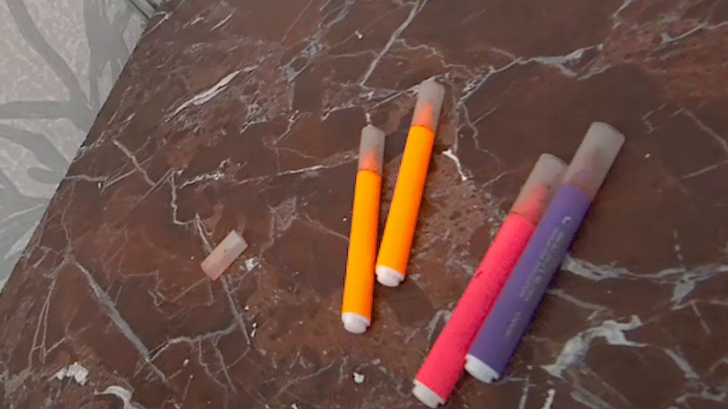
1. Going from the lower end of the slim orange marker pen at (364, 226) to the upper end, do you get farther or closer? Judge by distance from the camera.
farther
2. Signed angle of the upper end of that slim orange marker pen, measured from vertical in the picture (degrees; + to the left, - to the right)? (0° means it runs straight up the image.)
-5
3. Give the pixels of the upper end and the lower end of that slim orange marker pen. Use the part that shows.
(374, 124) and (354, 332)
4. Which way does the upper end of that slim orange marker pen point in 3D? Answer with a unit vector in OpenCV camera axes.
[0.10, -0.82, 0.56]
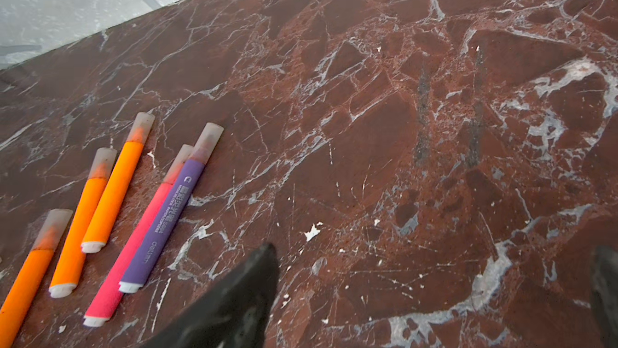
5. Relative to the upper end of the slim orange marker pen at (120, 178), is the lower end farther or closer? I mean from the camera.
closer
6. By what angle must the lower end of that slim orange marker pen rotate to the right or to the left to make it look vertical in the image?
turn it 23 deg right
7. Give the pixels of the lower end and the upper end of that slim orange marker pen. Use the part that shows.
(89, 253) and (147, 113)
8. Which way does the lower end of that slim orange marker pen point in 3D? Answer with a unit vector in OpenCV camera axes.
[0.00, 0.90, -0.43]
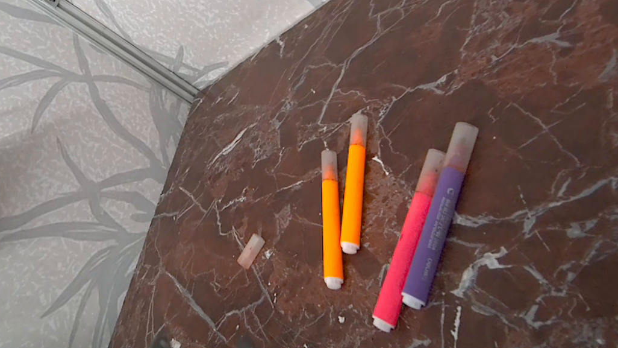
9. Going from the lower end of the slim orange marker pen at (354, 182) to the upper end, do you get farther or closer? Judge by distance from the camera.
farther
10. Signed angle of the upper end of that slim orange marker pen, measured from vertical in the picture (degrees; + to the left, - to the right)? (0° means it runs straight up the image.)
-5
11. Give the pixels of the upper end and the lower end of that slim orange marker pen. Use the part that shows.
(360, 113) and (348, 253)
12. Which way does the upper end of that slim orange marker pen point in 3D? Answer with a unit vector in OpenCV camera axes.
[0.15, -0.87, 0.47]
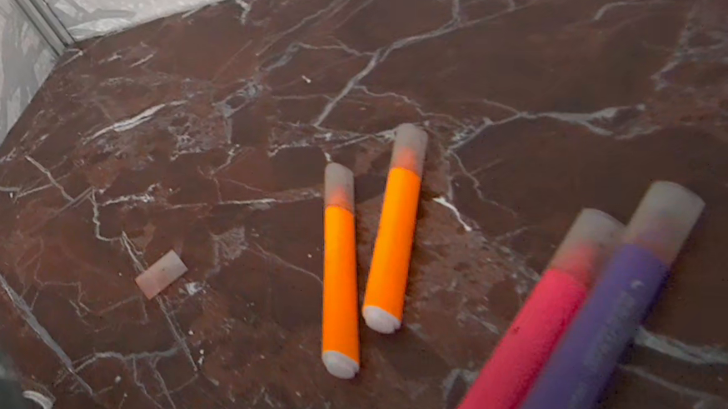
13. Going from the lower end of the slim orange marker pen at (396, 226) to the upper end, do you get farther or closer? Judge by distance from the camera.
farther
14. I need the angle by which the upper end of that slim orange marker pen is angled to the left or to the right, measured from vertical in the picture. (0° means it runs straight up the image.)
10 deg right
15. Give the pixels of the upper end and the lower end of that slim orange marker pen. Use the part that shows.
(413, 124) and (377, 331)
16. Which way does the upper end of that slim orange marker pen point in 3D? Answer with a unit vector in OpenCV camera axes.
[0.20, -0.76, 0.62]
